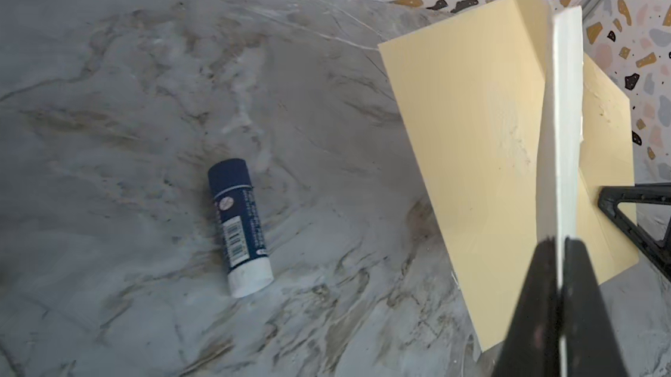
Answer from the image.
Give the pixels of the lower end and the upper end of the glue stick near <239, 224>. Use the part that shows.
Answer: <251, 293> and <228, 159>
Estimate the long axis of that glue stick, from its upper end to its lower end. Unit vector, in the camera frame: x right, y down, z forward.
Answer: x=0.30, y=0.87, z=-0.38
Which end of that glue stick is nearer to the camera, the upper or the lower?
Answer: lower
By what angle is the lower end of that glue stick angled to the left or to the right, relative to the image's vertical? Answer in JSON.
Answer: {"direction": "right", "degrees": 10}
